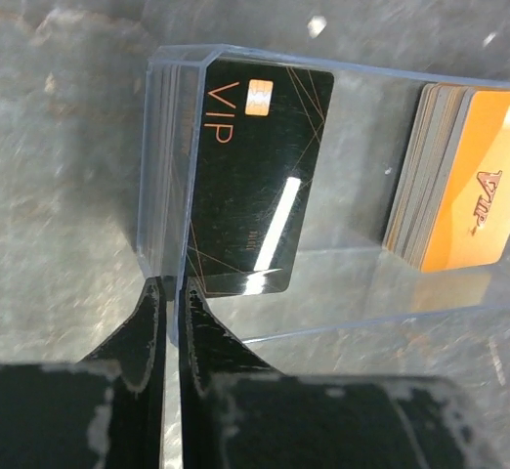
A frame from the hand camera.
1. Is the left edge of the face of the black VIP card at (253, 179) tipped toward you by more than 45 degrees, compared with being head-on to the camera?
no
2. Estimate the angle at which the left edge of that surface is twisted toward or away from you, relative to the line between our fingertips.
toward me by 18 degrees
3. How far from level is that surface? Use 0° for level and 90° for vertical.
2 degrees
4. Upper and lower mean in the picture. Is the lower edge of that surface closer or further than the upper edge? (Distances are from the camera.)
further
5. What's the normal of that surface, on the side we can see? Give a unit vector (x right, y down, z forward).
x=0.46, y=0.36, z=-0.81
